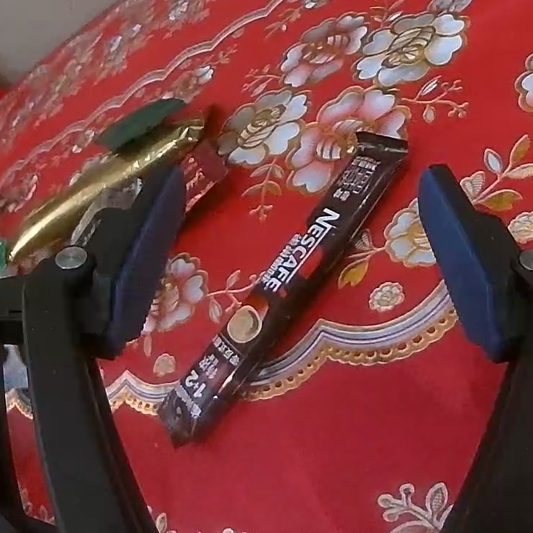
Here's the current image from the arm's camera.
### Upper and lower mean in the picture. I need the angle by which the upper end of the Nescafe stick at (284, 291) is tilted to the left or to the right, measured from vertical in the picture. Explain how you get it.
Ends: upper (392, 133); lower (165, 436)
Result: 37° to the right.

